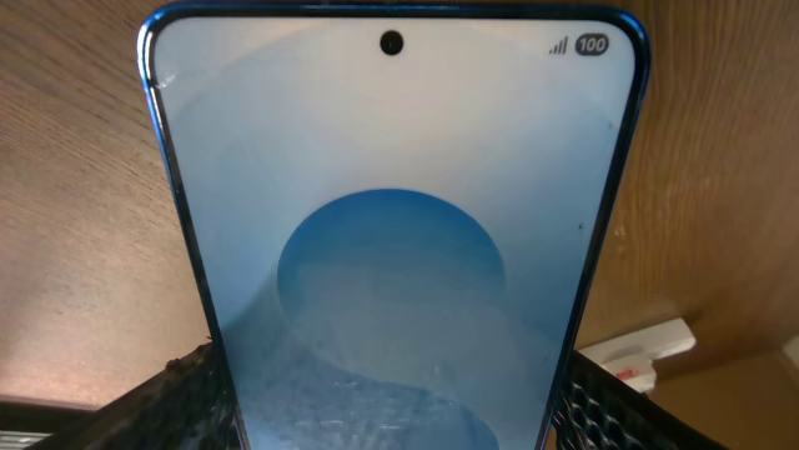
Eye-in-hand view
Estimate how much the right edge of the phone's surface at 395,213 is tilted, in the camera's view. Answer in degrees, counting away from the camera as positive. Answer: -1
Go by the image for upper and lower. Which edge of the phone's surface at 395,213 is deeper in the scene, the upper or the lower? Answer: The lower edge
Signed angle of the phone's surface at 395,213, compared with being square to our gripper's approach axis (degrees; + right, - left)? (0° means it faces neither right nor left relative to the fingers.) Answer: -1
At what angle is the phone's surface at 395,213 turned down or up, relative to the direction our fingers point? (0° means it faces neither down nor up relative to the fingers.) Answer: Up by 2°
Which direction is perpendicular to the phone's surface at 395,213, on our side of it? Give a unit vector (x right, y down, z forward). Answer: x=-0.01, y=0.41, z=-0.91
